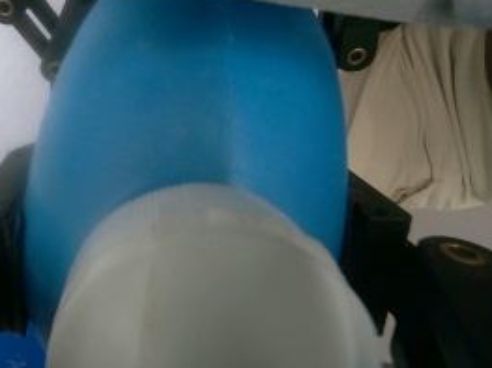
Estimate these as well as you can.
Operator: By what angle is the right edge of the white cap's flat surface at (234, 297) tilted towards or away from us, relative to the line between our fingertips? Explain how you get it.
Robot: Normal (right, down, forward): x=0.25, y=-0.40, z=-0.88
Line between the fingertips: x=0.96, y=-0.01, z=0.29
Result: 1 deg towards us
